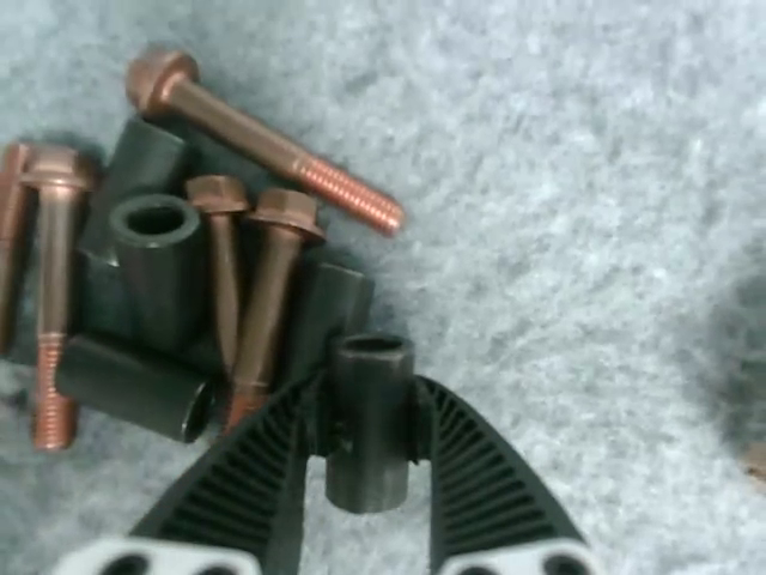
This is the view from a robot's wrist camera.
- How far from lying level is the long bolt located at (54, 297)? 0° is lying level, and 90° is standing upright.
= 5°.
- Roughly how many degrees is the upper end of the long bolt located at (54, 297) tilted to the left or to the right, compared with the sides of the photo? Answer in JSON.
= {"direction": "right", "degrees": 3}
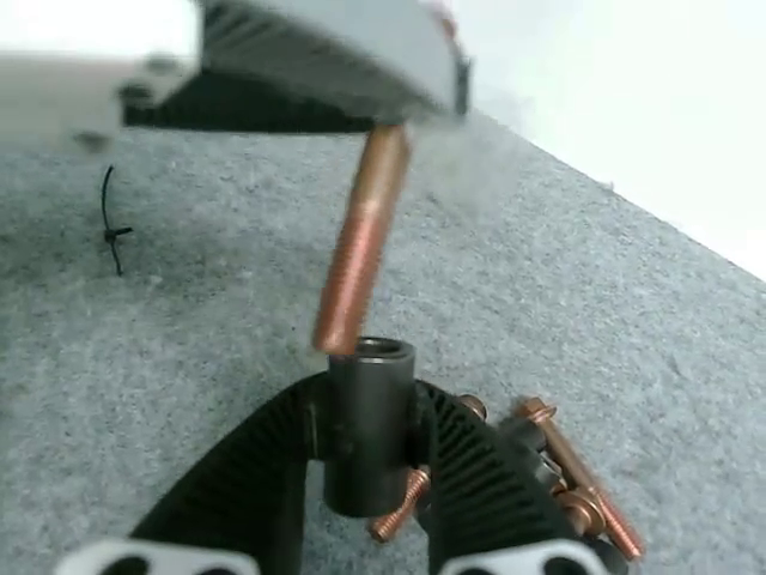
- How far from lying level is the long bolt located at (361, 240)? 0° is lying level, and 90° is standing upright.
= 46°.
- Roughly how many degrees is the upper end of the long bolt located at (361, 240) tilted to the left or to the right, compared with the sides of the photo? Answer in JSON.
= {"direction": "right", "degrees": 15}
